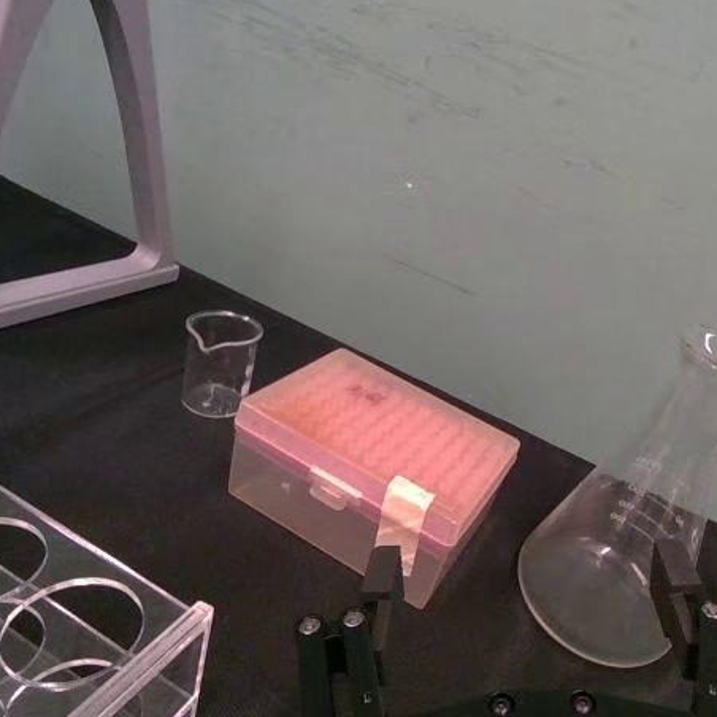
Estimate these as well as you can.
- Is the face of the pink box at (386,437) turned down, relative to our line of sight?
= no
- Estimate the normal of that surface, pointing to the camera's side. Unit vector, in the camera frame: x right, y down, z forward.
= x=0.22, y=-0.83, z=-0.51
